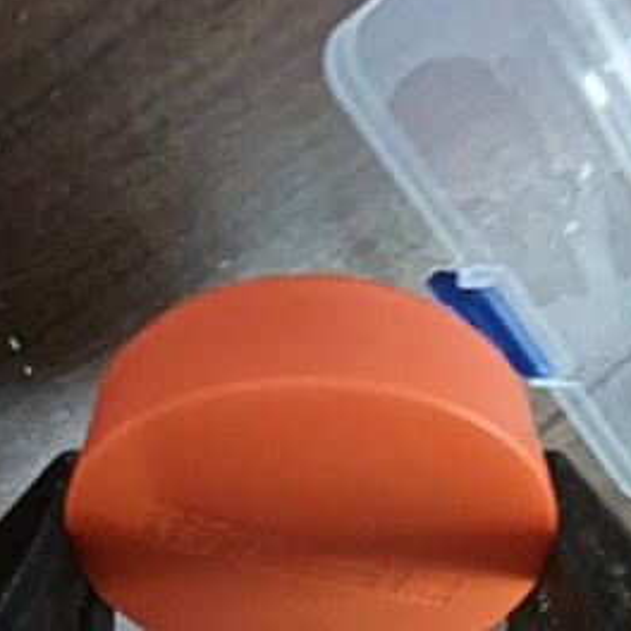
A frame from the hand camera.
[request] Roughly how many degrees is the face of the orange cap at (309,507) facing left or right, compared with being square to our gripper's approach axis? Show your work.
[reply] Normal (right, down, forward): [-0.01, 0.55, -0.84]
Fingers: [0.00, -0.65, 0.76]
Result: Left by 1 deg
